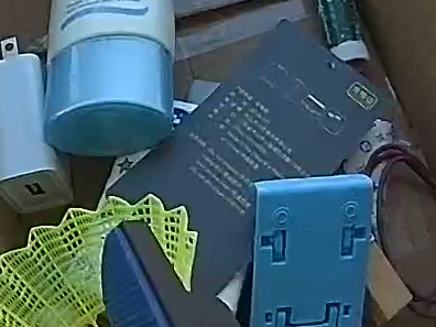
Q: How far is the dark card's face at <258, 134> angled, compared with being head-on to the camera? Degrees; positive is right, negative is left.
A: 7
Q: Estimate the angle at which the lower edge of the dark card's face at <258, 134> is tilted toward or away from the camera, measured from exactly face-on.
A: Toward the camera by 29°
